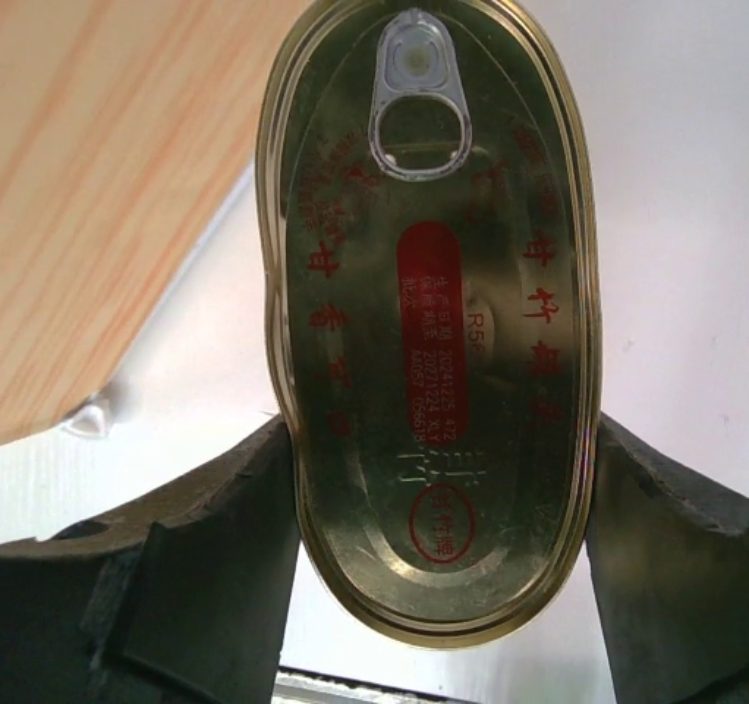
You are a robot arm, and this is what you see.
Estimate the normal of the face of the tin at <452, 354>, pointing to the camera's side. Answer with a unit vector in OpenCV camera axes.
[-0.19, 0.11, -0.98]
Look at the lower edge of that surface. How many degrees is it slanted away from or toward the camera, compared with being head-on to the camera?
6 deg away from the camera.
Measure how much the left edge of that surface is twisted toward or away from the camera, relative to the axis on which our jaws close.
4 deg away from the camera.
